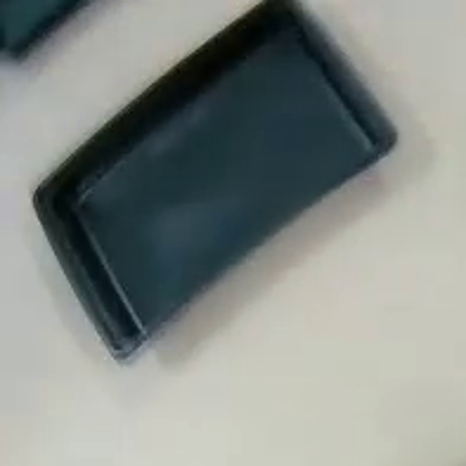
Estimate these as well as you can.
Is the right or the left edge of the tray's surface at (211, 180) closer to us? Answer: The right edge.
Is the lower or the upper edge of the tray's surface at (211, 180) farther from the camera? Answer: The upper edge.
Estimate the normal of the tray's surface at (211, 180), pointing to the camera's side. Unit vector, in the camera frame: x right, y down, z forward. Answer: (-0.37, -0.30, -0.88)
